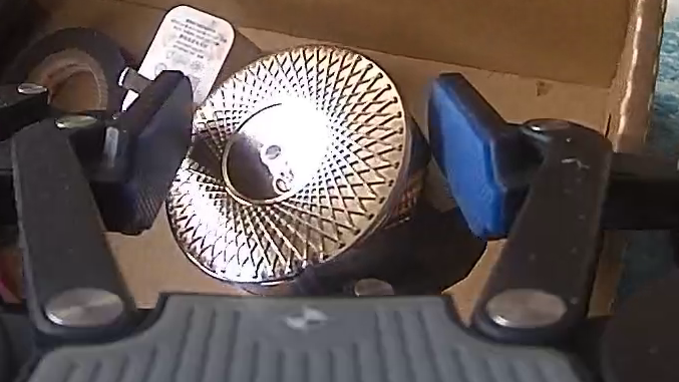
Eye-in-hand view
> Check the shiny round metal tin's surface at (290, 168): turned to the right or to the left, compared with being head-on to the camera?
Left.
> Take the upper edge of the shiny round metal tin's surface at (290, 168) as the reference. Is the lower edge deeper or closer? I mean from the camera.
Closer.
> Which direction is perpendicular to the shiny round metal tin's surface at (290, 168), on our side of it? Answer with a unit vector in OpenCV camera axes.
x=-0.37, y=-0.13, z=-0.92
